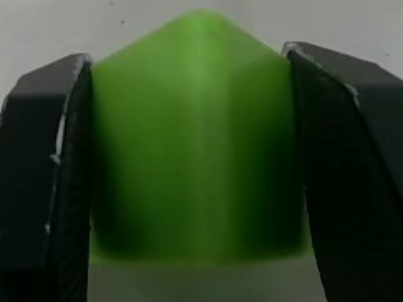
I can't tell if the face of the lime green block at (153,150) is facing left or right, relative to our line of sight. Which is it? Left.
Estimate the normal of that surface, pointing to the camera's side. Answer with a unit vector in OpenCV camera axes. x=-0.58, y=-0.04, z=-0.82
